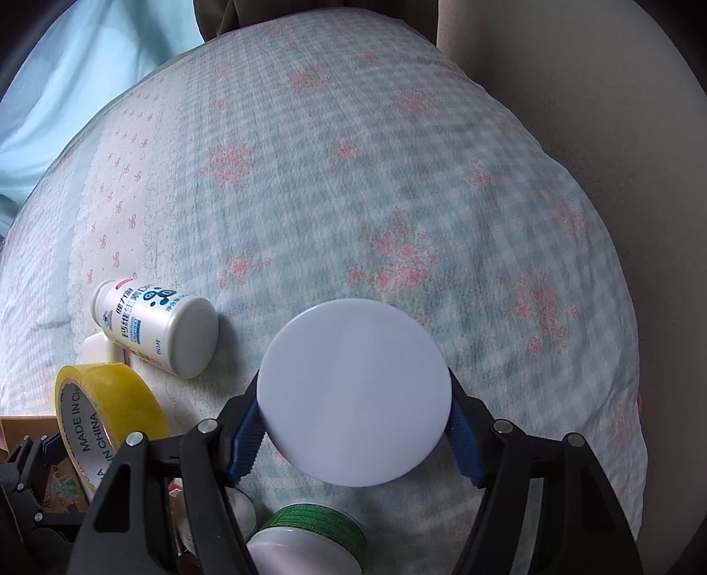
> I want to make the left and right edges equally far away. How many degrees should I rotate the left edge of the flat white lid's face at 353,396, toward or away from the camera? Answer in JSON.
{"turn": "toward", "degrees": 3}
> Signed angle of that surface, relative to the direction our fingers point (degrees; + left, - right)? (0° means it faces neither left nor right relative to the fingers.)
3
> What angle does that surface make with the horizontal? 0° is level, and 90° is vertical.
2 deg
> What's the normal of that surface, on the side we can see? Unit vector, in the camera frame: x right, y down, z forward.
[-0.05, -0.28, -0.96]
